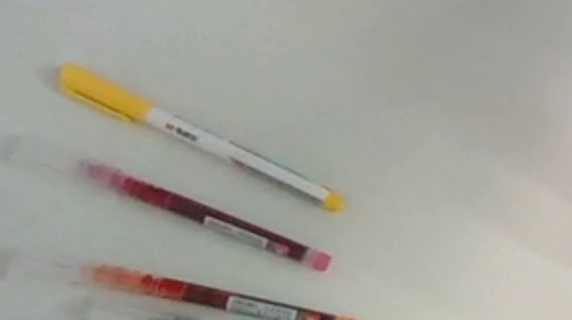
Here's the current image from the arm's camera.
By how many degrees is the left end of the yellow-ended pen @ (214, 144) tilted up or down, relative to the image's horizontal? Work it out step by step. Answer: Ends: left (57, 73); right (343, 204)
Result: Up by 25 degrees
